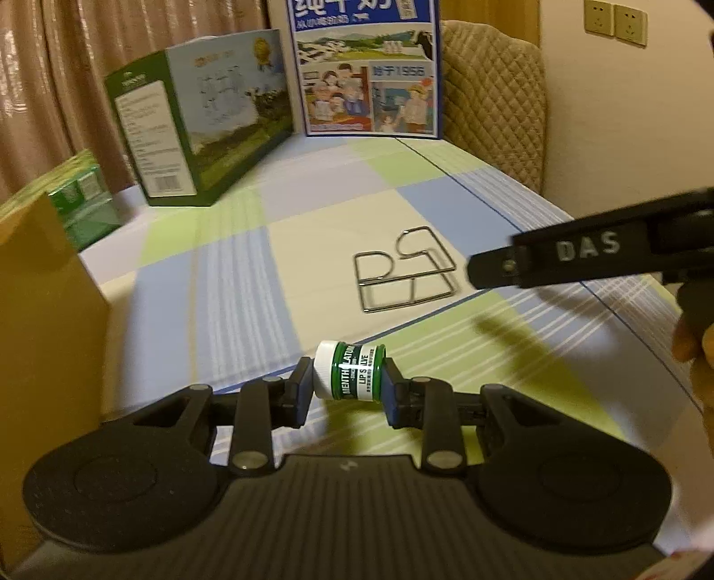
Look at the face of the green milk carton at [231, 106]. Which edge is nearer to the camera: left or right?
the left edge
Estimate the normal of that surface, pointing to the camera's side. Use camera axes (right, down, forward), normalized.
(0.96, 0.13, -0.24)
